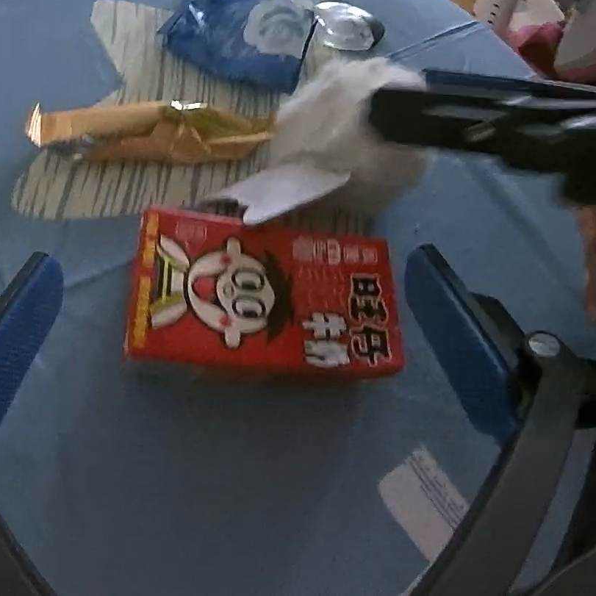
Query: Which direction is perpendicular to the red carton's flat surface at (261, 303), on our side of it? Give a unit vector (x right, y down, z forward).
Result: x=0.34, y=-0.28, z=-0.90
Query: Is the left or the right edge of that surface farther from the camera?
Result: The right edge.
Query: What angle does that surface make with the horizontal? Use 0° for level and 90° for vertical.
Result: 3°.
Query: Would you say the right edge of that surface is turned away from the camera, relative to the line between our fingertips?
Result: Yes.
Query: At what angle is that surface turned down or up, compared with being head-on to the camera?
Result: Up by 16°.
